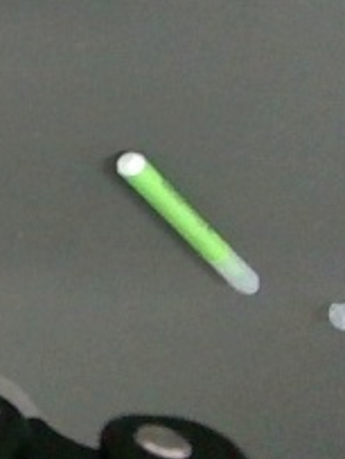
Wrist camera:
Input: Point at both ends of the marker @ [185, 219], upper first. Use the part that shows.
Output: [122, 154] and [256, 291]
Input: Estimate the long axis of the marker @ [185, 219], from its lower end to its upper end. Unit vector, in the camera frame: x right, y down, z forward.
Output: (-0.45, -0.52, -0.73)
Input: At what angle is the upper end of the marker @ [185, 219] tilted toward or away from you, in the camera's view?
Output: Toward me by 47 degrees
